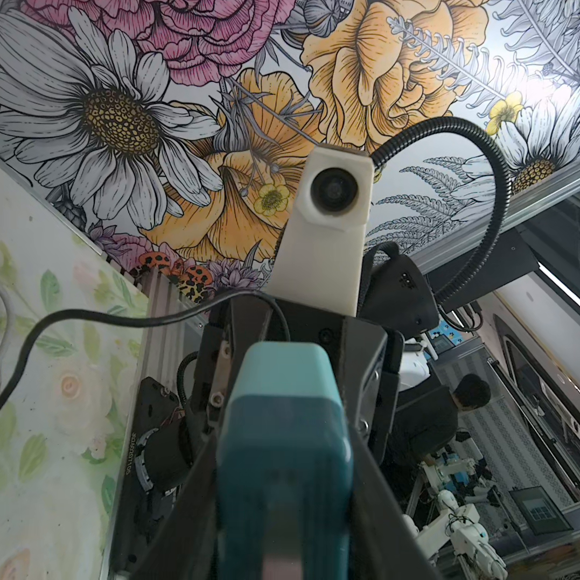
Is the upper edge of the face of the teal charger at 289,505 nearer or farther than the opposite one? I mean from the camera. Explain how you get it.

Normal (right, down, forward): (0.02, 0.29, -0.96)
Result: nearer

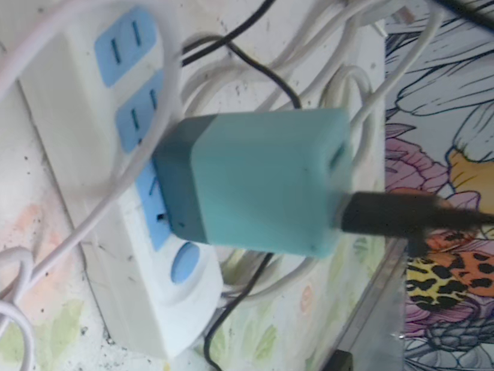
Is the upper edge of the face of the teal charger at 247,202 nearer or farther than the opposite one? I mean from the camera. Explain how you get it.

Normal (right, down, forward): (-0.30, 0.57, -0.76)
Result: nearer

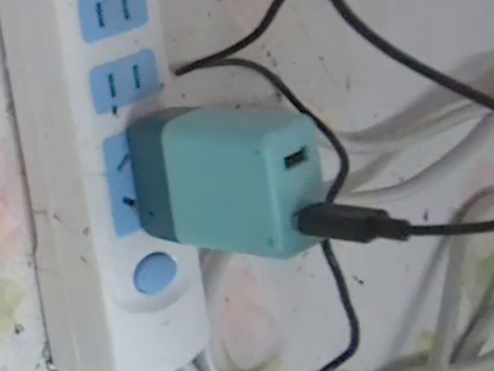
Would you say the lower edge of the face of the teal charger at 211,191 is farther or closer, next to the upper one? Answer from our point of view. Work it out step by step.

Normal (right, down, forward): (-0.50, 0.32, -0.81)
Result: farther

